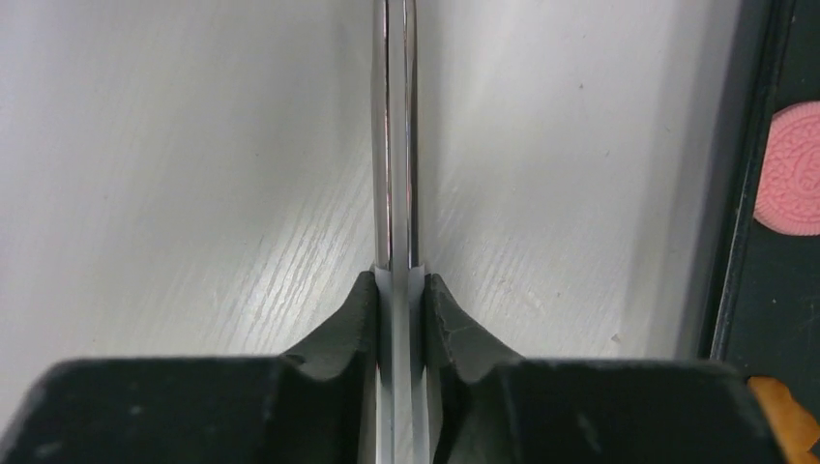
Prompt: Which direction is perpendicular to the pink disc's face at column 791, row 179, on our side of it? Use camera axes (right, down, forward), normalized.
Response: (-0.05, 0.10, -0.99)

